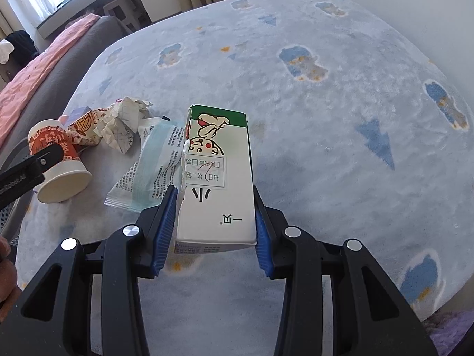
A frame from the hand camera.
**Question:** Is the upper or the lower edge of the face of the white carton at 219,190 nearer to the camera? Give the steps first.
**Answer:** Normal (right, down, forward): x=0.23, y=-0.38, z=-0.89
Result: The lower edge.

